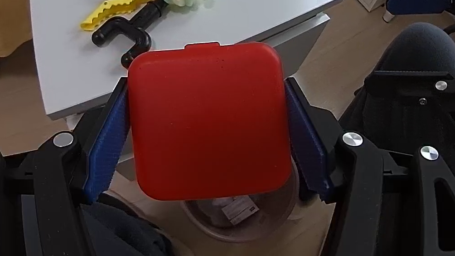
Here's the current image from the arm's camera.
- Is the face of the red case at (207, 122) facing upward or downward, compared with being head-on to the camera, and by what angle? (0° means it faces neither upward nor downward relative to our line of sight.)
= Down by 6°
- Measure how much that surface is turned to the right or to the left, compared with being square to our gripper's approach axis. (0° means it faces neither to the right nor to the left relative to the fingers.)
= Left by 1°
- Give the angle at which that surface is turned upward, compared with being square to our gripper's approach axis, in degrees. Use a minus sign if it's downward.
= 31
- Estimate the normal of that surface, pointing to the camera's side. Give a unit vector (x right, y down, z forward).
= [0.07, 0.12, -0.99]
